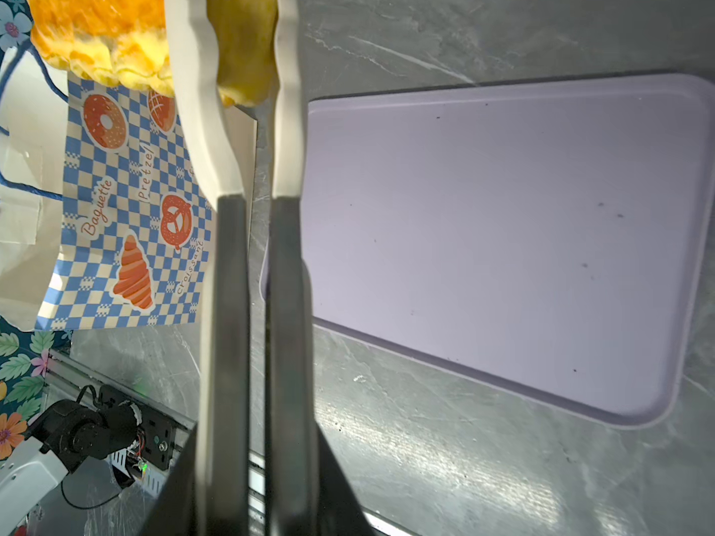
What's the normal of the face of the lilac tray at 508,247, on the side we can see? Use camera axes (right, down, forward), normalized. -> x=-0.29, y=-0.08, z=-0.95
